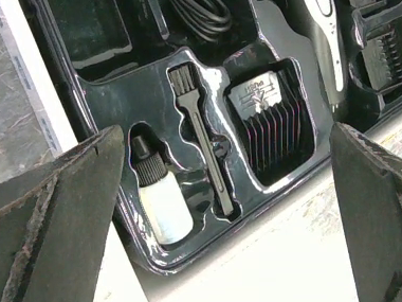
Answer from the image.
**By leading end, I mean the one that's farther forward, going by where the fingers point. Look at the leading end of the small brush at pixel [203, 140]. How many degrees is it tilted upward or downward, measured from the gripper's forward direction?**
Up by 48 degrees.

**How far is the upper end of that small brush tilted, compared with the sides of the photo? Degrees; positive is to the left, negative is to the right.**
19

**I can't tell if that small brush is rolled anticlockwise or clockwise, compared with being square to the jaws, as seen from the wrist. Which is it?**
Anticlockwise.

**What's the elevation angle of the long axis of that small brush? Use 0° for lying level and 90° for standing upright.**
2 degrees.

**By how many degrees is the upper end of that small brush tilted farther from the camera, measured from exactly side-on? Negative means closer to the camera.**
-15

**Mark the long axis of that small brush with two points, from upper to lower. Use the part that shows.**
[178, 67] and [229, 215]

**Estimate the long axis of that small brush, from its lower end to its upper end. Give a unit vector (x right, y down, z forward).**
(-0.32, -0.91, -0.27)

